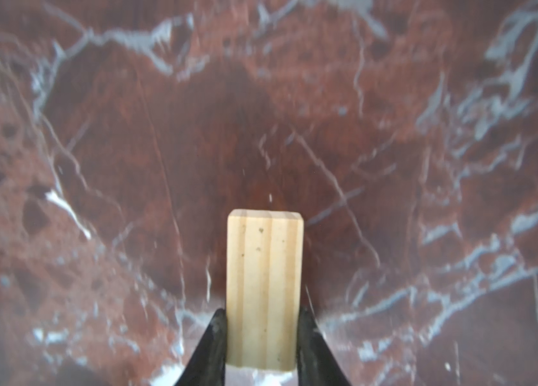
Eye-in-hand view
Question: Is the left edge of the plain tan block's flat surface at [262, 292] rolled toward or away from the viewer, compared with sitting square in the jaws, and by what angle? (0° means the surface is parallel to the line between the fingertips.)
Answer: Away by 5°.

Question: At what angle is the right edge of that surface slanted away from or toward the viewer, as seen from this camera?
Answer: Toward by 4°.

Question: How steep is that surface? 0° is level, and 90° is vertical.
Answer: 2°.

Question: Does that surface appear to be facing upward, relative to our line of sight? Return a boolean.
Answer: False

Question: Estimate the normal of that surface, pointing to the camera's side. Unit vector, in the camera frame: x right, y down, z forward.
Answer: x=-0.04, y=0.08, z=-1.00

